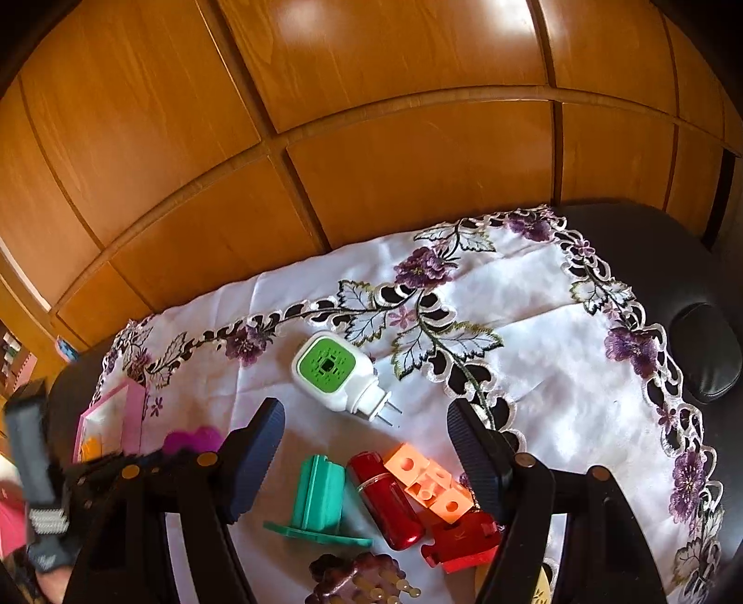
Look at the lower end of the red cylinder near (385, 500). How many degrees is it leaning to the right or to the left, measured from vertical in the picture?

right by 30°

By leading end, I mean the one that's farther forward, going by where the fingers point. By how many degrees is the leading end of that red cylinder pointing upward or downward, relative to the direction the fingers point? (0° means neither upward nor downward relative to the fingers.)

up by 29°

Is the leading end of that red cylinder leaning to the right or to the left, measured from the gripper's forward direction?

left

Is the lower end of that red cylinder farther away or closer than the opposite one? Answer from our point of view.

closer

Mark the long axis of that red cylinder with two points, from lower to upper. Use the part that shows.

(412, 545) and (359, 453)

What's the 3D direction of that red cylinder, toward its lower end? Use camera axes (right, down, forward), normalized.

[0.45, 0.57, -0.68]

